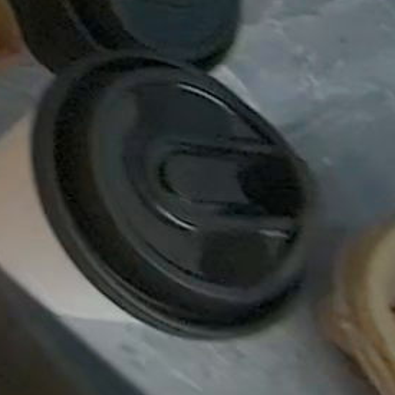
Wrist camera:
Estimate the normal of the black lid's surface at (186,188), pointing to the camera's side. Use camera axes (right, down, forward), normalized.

x=0.52, y=-0.21, z=-0.83

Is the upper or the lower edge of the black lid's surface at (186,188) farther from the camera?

upper

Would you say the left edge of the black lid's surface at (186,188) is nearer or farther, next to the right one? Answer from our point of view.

nearer

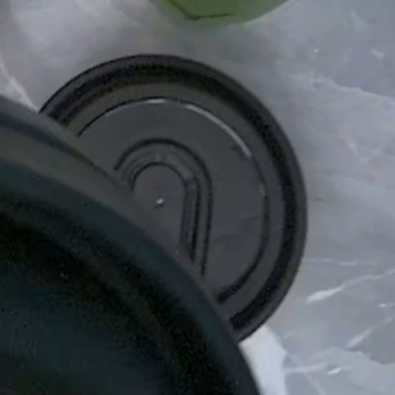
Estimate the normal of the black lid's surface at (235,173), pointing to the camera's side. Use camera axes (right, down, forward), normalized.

x=0.28, y=-0.07, z=-0.96

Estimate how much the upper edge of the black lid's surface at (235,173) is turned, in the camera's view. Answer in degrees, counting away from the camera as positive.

6

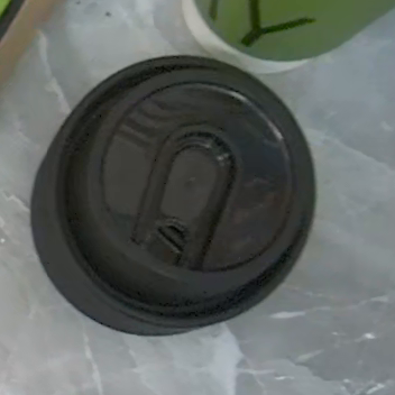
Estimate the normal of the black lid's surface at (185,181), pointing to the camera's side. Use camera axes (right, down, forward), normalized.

x=0.42, y=-0.25, z=-0.87

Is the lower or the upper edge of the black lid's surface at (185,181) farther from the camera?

upper

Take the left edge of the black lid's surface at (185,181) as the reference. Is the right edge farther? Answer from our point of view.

yep

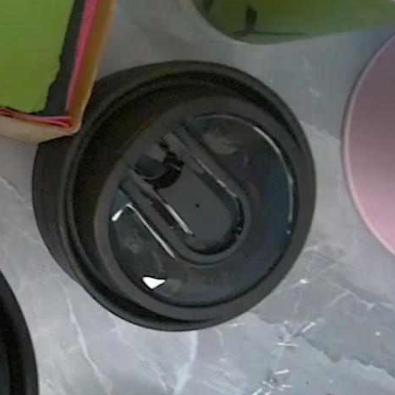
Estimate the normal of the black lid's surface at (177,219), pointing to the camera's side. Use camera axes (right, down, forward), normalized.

x=0.43, y=0.21, z=-0.88

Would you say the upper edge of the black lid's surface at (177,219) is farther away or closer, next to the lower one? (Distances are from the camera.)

closer

